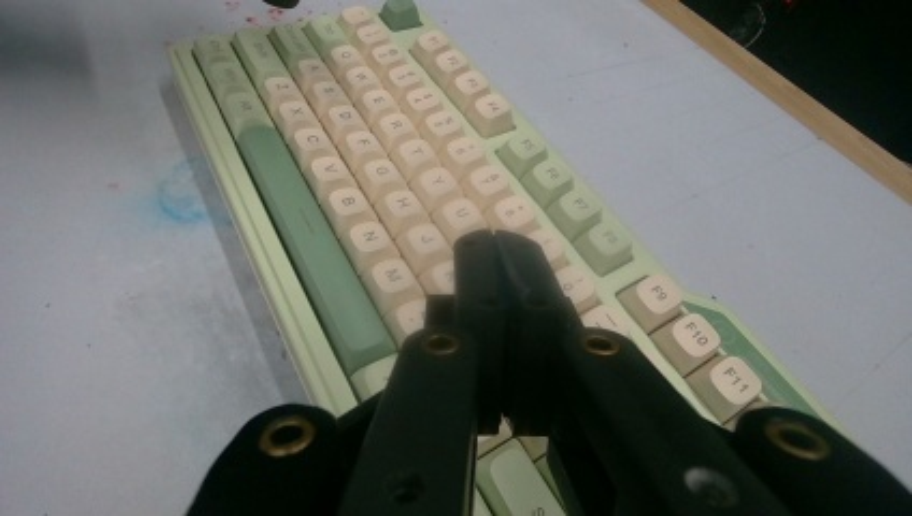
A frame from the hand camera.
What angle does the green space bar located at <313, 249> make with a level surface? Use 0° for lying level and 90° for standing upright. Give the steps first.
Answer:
Ends: upper <252, 126>; lower <370, 364>
Axis, lower to upper (right, down, forward): x=-0.50, y=-0.76, z=0.42
Up: x=0.19, y=-0.58, z=-0.80
Result: 0 deg
